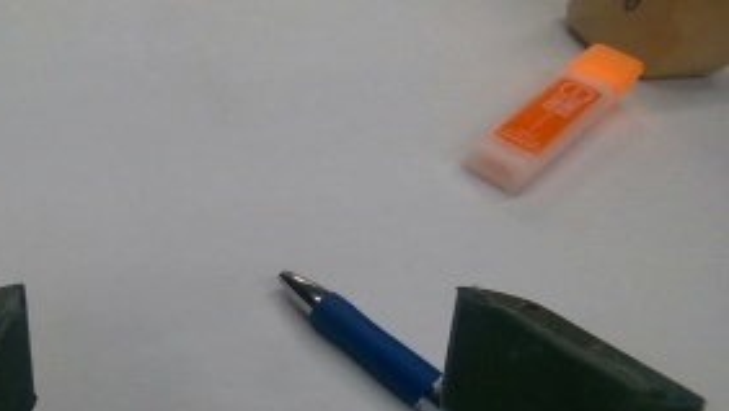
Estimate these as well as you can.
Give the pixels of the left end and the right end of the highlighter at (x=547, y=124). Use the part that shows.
(x=481, y=184) and (x=626, y=52)
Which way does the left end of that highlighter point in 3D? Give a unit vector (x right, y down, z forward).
(-0.55, 0.45, -0.70)
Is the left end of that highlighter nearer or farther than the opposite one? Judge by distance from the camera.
nearer
